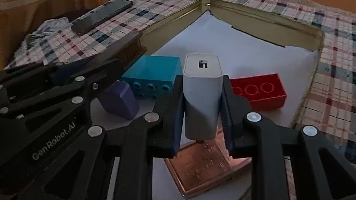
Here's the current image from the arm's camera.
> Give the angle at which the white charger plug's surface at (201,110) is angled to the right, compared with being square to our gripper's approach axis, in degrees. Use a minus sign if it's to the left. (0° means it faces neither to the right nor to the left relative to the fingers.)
-2
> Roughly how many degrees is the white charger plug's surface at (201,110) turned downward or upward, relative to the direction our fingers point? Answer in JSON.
{"direction": "up", "degrees": 2}
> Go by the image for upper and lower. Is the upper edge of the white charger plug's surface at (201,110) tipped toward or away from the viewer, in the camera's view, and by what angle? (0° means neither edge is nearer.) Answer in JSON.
{"direction": "toward", "degrees": 37}
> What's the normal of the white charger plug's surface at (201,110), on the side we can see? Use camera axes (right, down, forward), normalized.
[-0.13, 0.55, -0.83]
